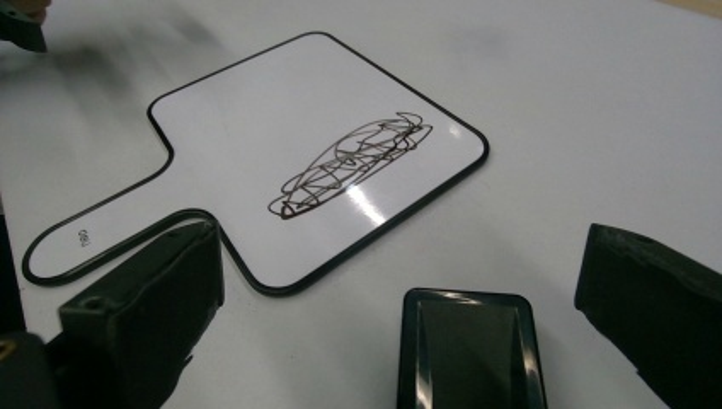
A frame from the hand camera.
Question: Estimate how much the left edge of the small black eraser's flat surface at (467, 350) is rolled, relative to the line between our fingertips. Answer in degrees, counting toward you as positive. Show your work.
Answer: Normal (right, down, forward): [-0.06, -0.60, -0.80]
Line between the fingertips: [1.00, 0.01, 0.01]
Result: -4

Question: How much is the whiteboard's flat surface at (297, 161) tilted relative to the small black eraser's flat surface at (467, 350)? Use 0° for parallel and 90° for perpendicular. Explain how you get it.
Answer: Normal (right, down, forward): [-0.08, -0.61, -0.79]
Other normal: [-0.06, -0.60, -0.80]
Result: 2°

